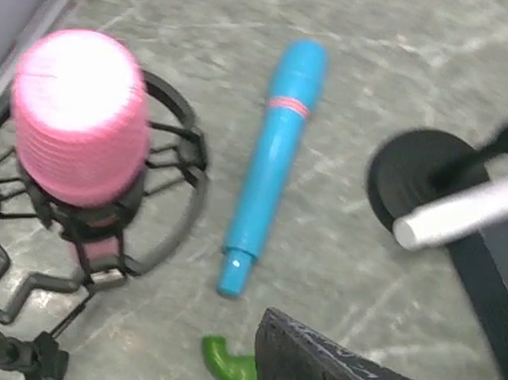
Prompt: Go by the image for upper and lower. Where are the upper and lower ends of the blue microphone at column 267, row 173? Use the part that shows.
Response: column 308, row 40 and column 229, row 296

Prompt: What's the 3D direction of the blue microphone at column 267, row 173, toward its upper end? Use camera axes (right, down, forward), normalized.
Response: [0.27, -0.91, 0.32]

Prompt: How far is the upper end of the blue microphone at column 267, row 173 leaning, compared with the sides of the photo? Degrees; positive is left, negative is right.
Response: -17

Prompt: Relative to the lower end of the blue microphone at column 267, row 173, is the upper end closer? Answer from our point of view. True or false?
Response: False.

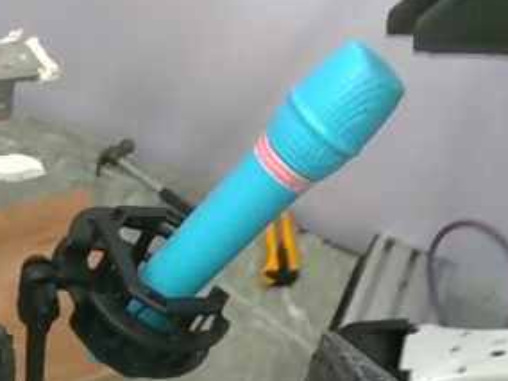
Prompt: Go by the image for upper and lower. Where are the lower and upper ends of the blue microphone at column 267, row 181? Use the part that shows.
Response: column 156, row 294 and column 384, row 62

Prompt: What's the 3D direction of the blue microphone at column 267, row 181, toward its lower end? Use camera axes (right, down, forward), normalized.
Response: [-0.64, 0.66, 0.39]

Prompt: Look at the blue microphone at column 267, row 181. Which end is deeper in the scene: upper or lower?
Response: The lower end.

